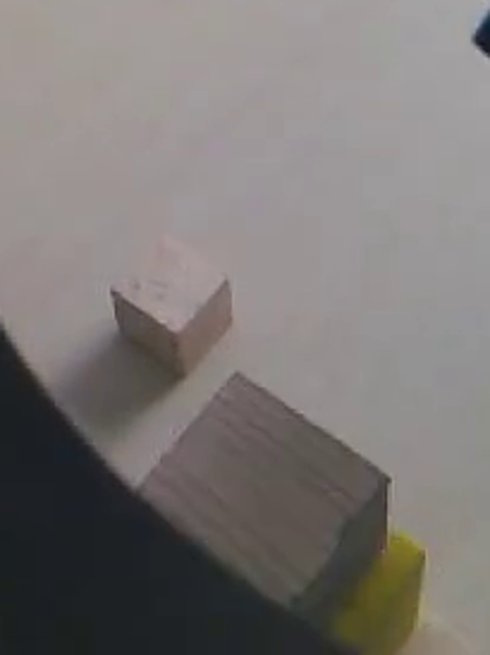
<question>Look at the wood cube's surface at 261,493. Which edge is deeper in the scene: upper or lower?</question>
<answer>upper</answer>
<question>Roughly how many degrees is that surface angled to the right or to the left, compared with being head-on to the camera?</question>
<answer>left by 2°</answer>
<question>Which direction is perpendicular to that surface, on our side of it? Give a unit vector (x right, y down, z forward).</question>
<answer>(-0.04, -0.52, -0.85)</answer>
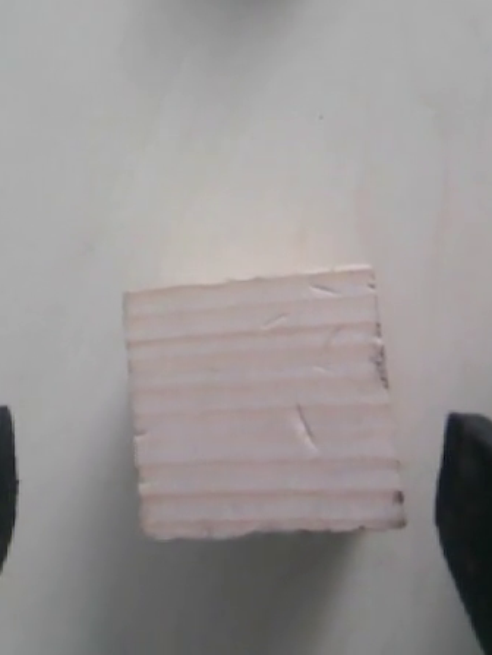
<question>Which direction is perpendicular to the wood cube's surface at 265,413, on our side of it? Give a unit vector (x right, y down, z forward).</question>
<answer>(-0.10, -0.05, -0.99)</answer>
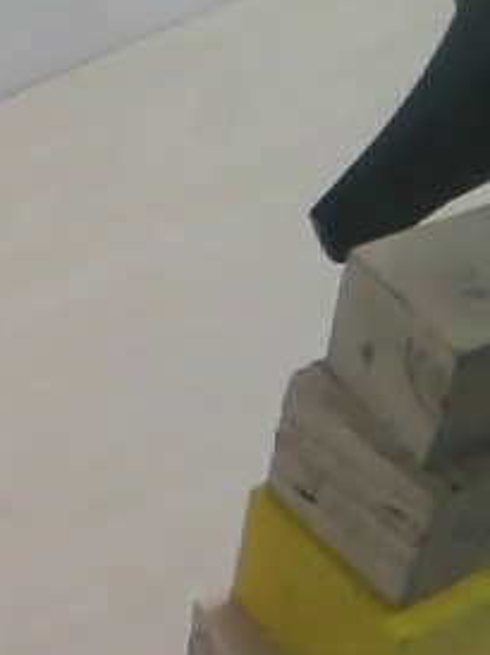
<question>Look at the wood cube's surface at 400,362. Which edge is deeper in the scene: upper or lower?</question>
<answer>lower</answer>
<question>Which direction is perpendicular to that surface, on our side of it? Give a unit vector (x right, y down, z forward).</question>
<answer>(-0.83, 0.38, -0.42)</answer>
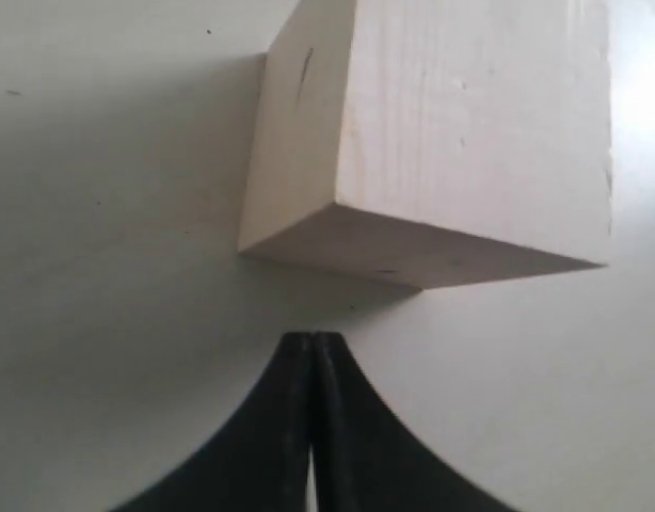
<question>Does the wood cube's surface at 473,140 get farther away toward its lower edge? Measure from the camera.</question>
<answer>nope</answer>
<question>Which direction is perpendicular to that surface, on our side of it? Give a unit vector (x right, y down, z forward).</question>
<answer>(0.41, -0.14, -0.90)</answer>
